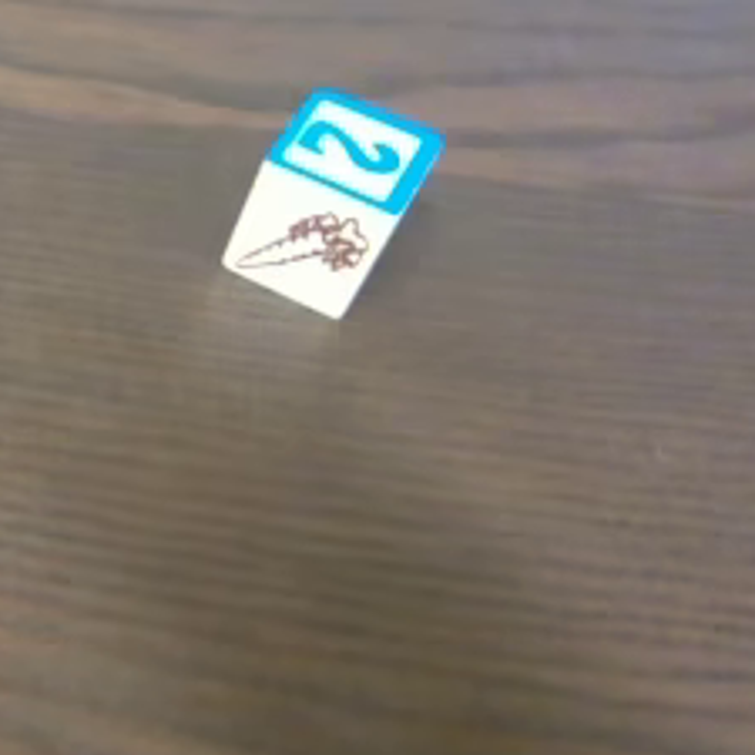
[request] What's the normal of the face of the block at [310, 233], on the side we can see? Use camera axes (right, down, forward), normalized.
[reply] (-0.29, 0.59, -0.75)
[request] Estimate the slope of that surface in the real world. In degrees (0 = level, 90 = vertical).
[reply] 87°
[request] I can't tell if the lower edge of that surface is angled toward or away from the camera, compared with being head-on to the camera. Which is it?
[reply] away from the camera
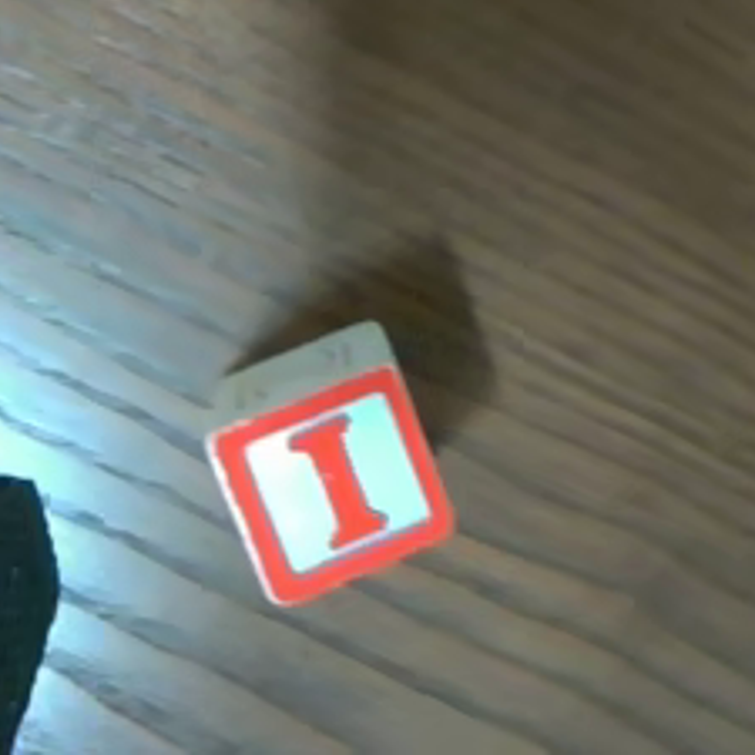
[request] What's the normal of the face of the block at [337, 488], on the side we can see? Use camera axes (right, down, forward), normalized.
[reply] (0.09, 0.26, -0.96)
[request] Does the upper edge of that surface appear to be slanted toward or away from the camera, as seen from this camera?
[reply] toward the camera
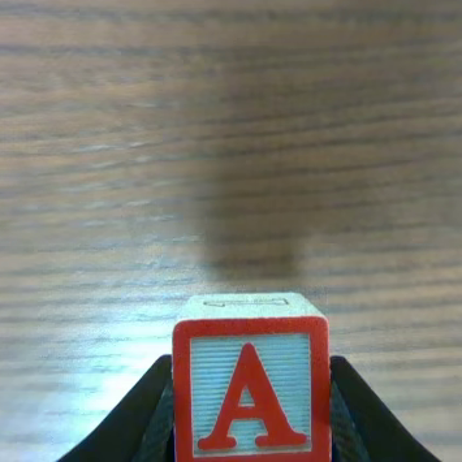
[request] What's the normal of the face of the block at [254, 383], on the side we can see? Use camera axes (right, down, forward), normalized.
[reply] (0.02, -0.02, -1.00)
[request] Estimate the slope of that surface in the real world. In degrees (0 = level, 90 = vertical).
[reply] 9°
